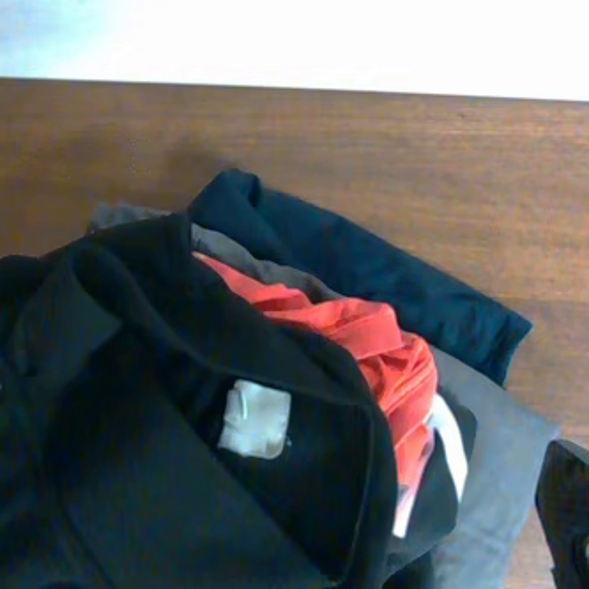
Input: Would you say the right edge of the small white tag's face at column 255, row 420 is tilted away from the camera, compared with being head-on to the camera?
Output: yep
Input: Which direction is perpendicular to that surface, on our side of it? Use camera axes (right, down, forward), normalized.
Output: [0.23, -0.30, -0.93]
